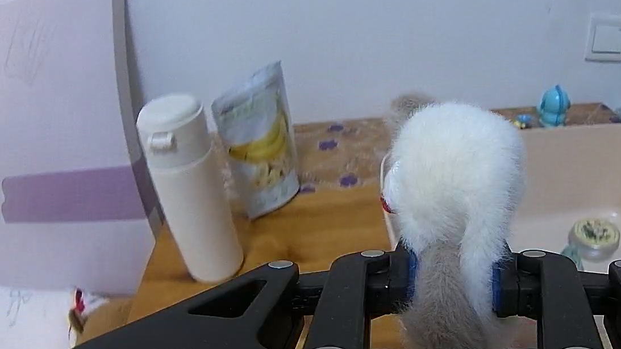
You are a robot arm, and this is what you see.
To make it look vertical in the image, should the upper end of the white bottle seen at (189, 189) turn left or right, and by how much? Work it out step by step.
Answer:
Ends: upper (163, 96); lower (223, 279)
Result: turn it right by 18 degrees
